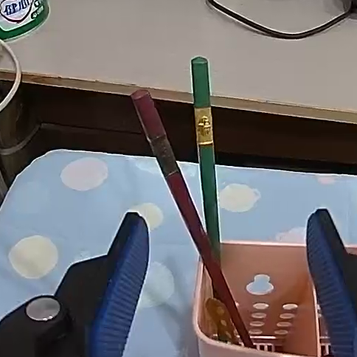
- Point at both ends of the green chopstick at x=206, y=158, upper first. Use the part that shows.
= x=198, y=57 and x=215, y=259
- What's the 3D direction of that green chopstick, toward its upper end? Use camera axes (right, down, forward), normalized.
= x=-0.10, y=-0.90, z=-0.43
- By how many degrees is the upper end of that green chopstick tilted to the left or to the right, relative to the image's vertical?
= to the left by 5°
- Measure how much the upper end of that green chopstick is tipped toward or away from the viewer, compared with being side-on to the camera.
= toward the viewer by 25°
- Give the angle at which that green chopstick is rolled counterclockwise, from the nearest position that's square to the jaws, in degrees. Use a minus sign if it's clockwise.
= 4
